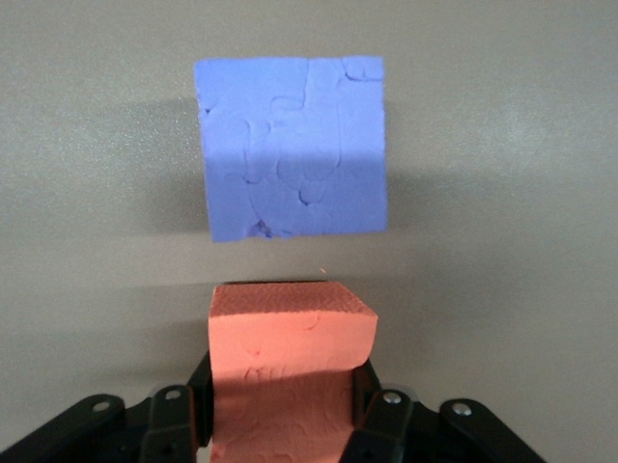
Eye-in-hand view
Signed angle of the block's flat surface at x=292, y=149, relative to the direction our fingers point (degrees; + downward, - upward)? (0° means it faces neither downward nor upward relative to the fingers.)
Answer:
4
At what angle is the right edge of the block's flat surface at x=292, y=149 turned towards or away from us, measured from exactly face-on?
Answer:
Away by 5 deg.
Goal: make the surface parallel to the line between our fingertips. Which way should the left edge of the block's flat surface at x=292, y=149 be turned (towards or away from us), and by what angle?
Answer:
Turn it away from us by 8 deg.
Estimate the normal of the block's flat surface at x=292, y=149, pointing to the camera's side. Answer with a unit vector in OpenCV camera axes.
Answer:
(0.13, 0.14, -0.98)
